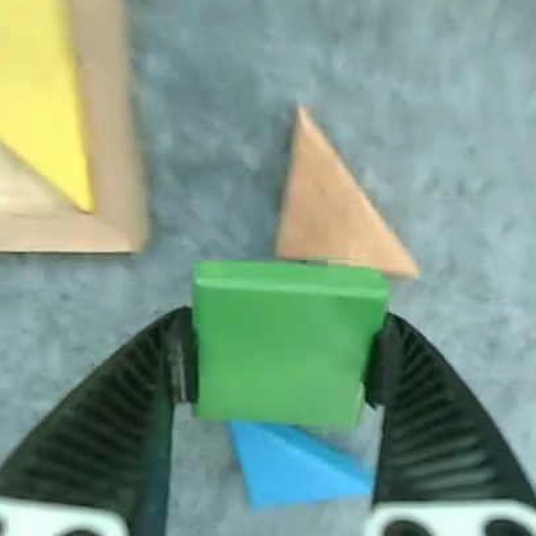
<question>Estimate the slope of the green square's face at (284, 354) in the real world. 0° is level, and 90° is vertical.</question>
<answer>5°</answer>
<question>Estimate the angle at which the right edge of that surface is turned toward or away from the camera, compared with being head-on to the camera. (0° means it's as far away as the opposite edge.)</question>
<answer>away by 1°</answer>
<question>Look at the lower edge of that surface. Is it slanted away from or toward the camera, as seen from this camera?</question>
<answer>away</answer>
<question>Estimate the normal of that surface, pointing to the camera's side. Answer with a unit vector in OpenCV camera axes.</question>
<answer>[0.00, 0.50, -0.87]</answer>
